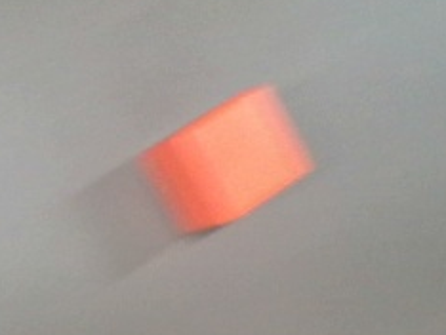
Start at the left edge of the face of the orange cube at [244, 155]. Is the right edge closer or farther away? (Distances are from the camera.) farther away
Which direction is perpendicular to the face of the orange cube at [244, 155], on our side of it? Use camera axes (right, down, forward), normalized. x=0.42, y=-0.13, z=-0.90
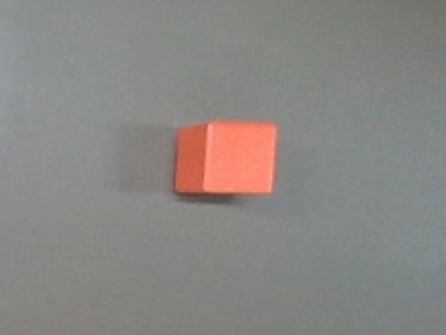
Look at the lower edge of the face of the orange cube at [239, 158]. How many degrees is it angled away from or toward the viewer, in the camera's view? 1° toward the viewer
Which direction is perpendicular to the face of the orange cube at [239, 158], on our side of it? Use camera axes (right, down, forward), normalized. x=0.40, y=-0.01, z=-0.92
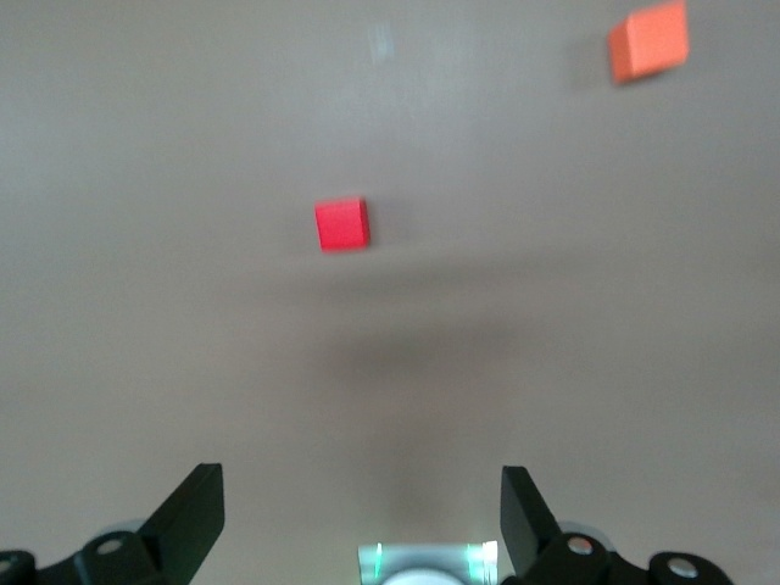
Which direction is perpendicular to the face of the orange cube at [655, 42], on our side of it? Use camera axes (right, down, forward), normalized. x=-0.14, y=0.30, z=-0.94
